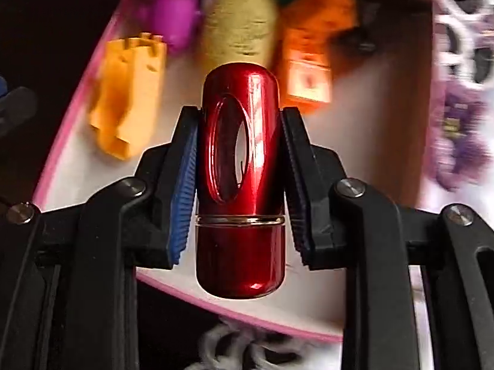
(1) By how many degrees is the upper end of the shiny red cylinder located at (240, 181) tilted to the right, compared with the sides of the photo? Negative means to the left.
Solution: -1
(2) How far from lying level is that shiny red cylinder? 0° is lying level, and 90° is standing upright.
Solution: 8 degrees
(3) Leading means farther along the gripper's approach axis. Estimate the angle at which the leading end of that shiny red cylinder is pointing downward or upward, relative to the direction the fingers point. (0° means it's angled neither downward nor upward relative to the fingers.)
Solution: 48 degrees up
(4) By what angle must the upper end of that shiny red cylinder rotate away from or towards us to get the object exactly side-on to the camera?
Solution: turn it 2 degrees towards us
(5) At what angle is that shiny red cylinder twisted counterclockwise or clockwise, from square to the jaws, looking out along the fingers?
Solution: 2 degrees CCW
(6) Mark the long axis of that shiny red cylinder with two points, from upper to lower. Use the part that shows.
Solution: (237, 63) and (243, 298)
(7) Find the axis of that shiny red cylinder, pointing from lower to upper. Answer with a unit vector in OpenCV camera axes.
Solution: [-0.03, -1.00, 0.02]
